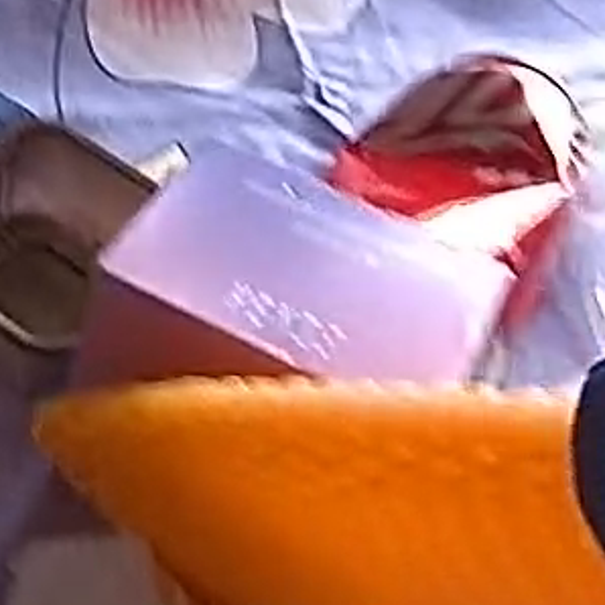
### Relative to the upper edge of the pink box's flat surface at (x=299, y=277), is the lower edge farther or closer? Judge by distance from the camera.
closer

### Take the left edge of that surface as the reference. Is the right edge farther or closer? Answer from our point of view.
farther

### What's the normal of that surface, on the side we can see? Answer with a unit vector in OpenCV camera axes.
[0.23, -0.66, -0.72]

